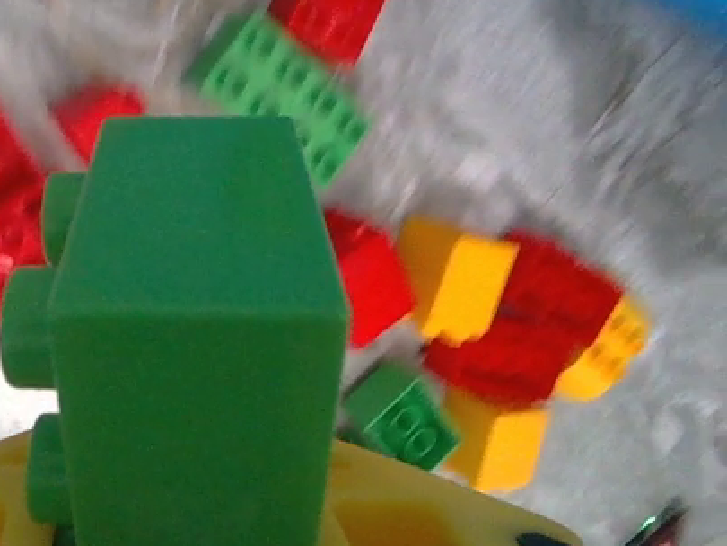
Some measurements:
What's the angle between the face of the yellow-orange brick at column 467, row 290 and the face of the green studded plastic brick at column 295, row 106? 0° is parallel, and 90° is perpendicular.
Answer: 2 degrees
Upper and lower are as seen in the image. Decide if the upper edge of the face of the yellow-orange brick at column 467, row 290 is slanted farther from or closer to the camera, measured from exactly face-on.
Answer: Closer
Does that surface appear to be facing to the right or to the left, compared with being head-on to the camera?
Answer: Right
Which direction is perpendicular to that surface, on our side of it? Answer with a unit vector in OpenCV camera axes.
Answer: [0.56, 0.36, -0.75]
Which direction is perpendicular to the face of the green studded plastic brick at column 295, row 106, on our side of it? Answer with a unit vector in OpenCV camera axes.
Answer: [0.58, 0.32, -0.75]
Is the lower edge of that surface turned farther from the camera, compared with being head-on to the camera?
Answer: Yes
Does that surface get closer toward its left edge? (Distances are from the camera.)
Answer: Yes
